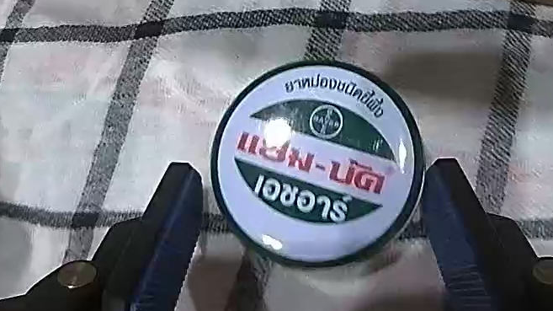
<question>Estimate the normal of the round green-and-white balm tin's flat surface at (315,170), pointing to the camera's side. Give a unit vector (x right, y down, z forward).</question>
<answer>(-0.19, -0.15, -0.97)</answer>
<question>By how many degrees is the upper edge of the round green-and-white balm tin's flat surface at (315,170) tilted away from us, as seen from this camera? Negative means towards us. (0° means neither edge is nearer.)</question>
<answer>7</answer>
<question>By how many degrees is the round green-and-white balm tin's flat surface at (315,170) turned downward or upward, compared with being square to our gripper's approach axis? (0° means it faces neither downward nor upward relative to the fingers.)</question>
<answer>Up by 36 degrees.</answer>
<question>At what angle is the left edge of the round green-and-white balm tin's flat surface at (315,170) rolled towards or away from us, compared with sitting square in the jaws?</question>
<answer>Away by 8 degrees.</answer>
